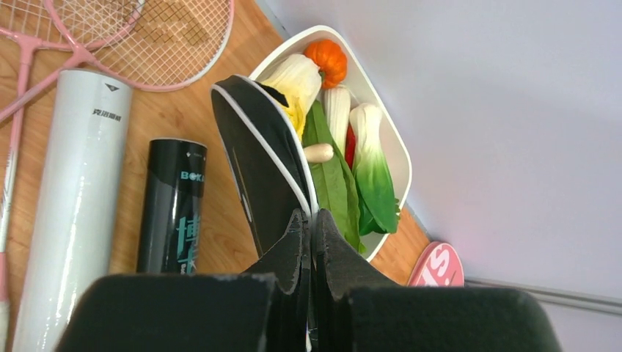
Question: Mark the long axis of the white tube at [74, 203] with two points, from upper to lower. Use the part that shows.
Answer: [101, 74] and [43, 351]

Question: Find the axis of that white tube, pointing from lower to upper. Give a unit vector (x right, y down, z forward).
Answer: x=0.10, y=-0.98, z=0.16

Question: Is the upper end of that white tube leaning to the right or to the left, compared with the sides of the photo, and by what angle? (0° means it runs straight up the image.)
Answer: to the right by 12 degrees

